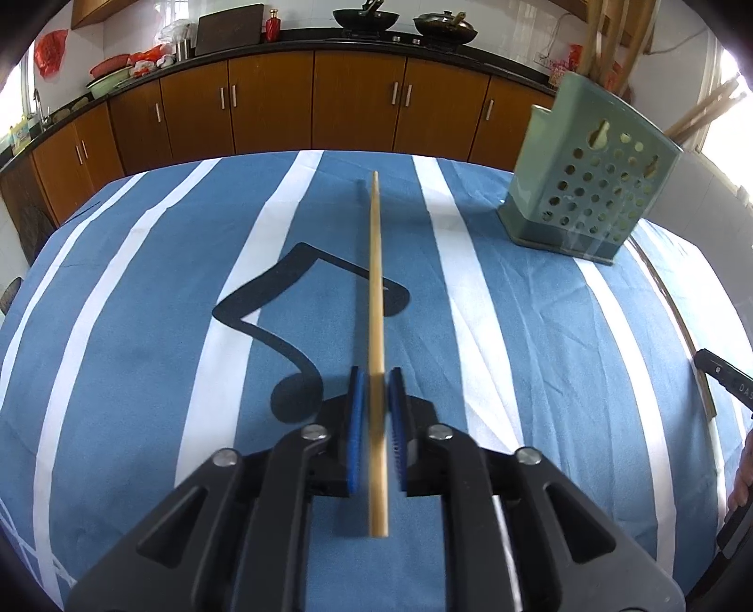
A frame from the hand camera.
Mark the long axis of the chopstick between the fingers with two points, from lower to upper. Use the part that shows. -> (378, 537) and (374, 171)
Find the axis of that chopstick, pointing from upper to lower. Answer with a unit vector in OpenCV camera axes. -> [0.01, 0.78, -0.62]
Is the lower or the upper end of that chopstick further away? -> upper
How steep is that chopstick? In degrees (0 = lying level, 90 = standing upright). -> 0°
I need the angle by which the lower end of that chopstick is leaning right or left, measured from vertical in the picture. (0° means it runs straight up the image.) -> 1° right
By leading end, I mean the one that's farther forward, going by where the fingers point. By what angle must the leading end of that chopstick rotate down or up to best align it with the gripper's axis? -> turn it 36° down
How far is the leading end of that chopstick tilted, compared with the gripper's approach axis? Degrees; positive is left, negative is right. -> 0
